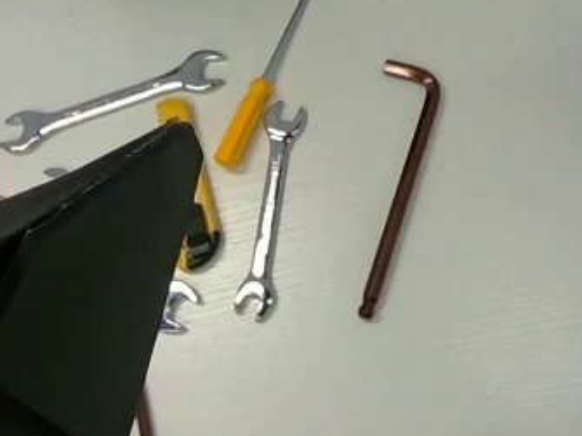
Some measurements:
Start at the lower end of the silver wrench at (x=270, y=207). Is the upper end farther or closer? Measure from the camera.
farther

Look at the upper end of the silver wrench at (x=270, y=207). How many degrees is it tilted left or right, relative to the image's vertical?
right by 9°

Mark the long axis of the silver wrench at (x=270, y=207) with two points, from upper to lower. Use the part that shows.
(x=287, y=102) and (x=253, y=319)

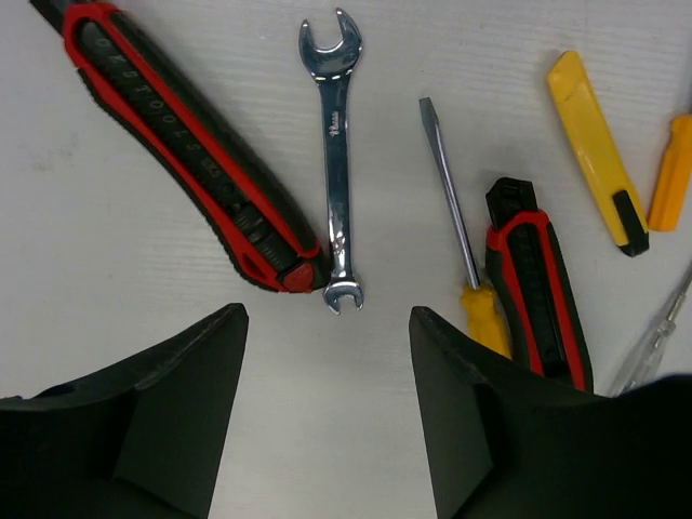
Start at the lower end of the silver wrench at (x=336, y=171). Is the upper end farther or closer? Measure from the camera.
closer

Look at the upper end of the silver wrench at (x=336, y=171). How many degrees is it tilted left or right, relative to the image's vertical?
left by 3°

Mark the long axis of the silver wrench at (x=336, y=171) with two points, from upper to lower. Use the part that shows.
(x=328, y=8) and (x=344, y=312)

